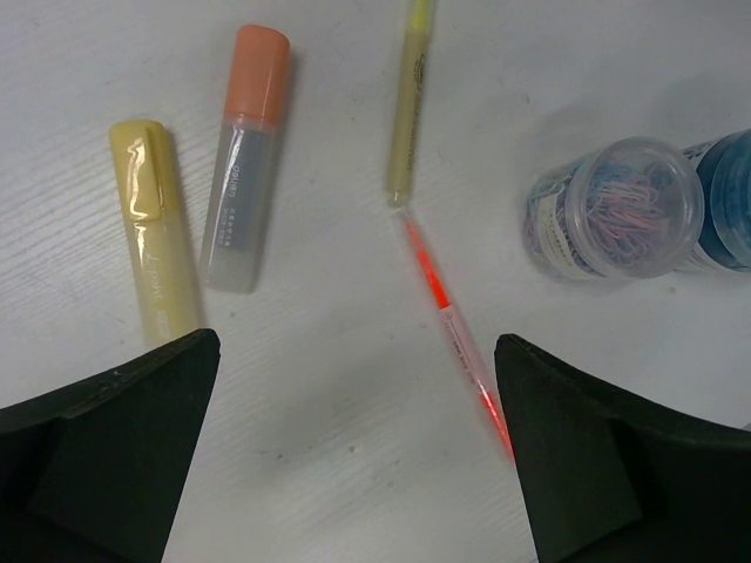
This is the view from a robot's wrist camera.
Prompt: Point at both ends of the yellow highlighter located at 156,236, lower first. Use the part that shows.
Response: 176,342 and 135,121

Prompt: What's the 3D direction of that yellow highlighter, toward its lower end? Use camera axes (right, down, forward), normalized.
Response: (0.13, 0.98, 0.12)

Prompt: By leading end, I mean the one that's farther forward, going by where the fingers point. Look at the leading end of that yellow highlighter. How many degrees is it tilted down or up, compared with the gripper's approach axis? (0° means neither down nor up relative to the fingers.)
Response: 47 degrees up.

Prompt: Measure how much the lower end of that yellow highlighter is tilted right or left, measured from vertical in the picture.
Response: 11 degrees right.

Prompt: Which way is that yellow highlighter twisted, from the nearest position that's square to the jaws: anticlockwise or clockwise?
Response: Anticlockwise.

